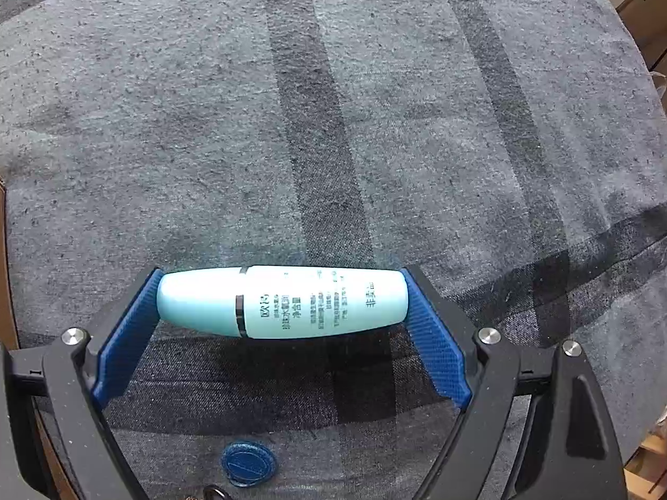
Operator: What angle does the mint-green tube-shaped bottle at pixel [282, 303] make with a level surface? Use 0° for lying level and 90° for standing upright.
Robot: 0 deg
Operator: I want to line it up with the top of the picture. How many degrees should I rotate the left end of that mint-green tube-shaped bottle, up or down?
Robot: 0 deg
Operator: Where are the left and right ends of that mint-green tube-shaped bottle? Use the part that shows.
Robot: [157, 297] and [407, 297]
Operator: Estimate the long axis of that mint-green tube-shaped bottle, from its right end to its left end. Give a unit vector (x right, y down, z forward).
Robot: [-0.99, 0.02, -0.12]
